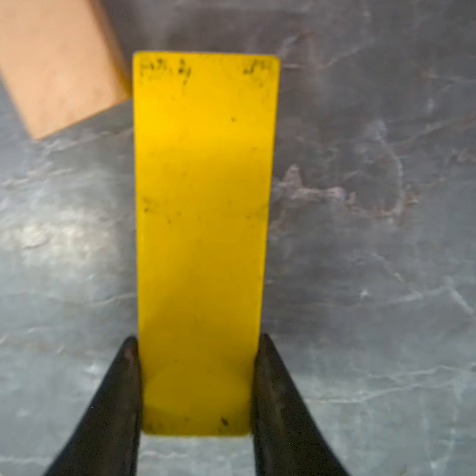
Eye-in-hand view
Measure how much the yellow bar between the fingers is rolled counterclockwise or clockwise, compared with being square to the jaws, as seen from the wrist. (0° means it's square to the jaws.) Clockwise by 1°.
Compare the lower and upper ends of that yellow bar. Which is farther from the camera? Lower.
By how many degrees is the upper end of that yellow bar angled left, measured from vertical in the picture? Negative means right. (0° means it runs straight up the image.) -2
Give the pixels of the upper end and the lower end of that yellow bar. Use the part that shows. (211, 53) and (197, 437)
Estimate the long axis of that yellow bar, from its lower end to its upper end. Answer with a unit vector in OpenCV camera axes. [0.07, -0.92, -0.40]
